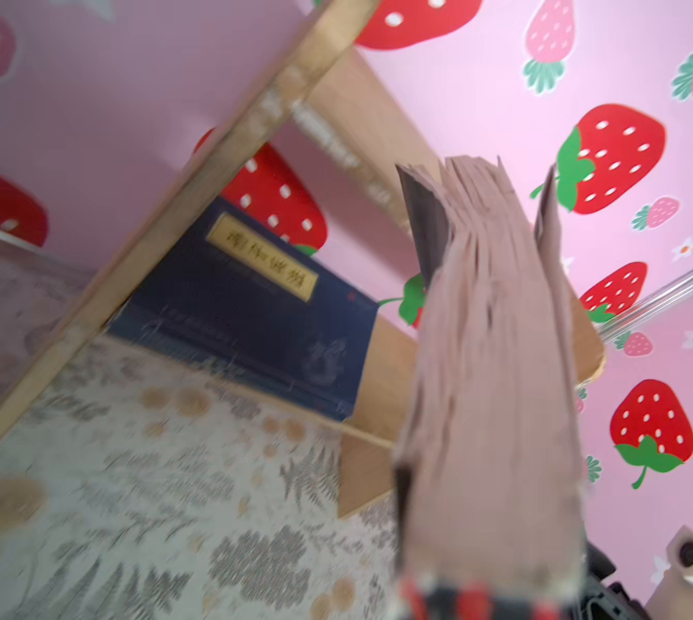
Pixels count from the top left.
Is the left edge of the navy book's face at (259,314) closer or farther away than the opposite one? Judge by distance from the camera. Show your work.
Normal (right, down, forward): (0.60, -0.34, -0.72)
Result: Closer.
